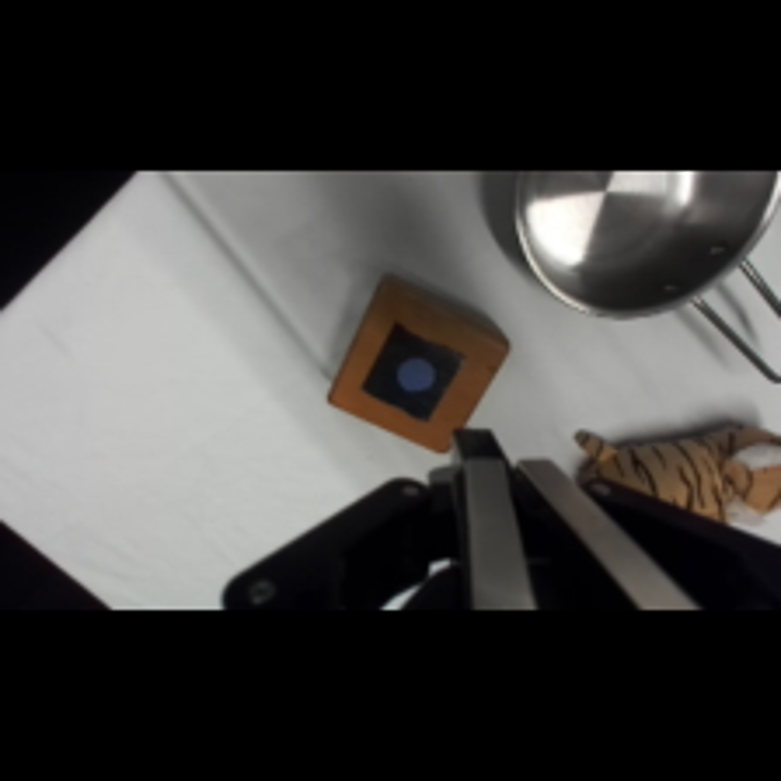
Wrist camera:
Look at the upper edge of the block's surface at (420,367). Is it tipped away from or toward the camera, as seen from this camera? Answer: toward
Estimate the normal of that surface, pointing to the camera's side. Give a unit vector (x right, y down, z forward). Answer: (-0.04, 0.33, -0.94)
